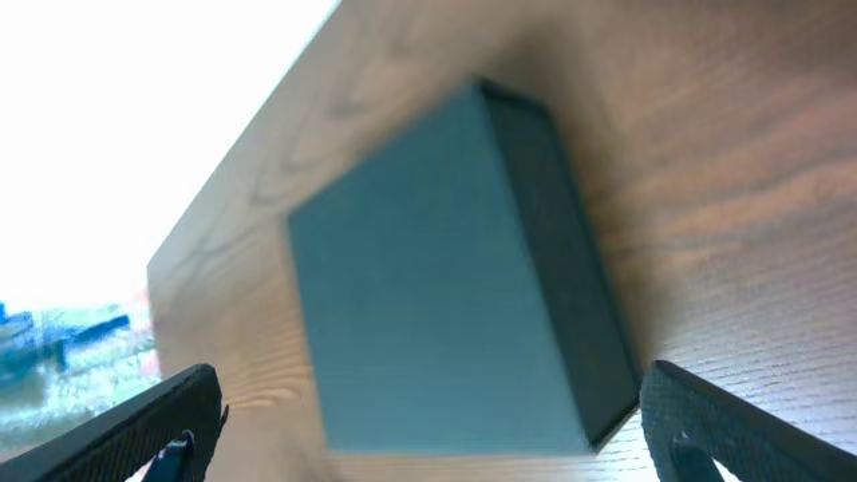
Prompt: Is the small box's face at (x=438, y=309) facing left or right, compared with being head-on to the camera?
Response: Left.

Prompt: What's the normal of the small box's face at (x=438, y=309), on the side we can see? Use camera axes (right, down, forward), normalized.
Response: (-0.66, 0.03, -0.75)

